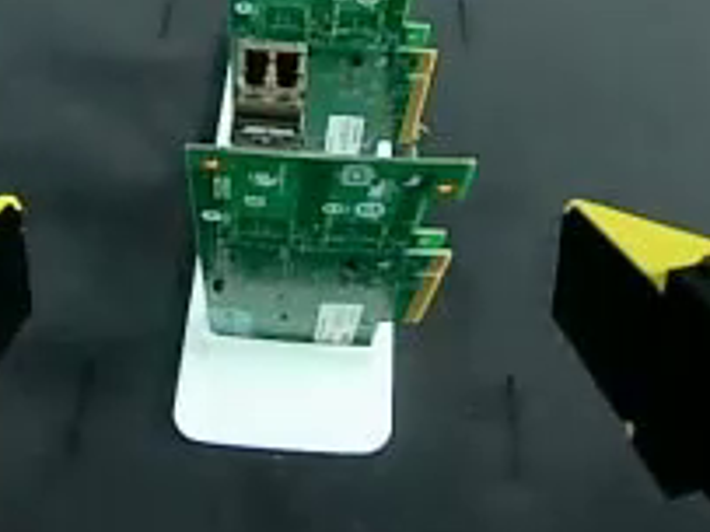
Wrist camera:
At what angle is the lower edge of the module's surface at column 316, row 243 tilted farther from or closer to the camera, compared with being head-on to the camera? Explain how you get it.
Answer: Normal (right, down, forward): (0.01, 0.89, -0.46)
Result: farther by 61 degrees
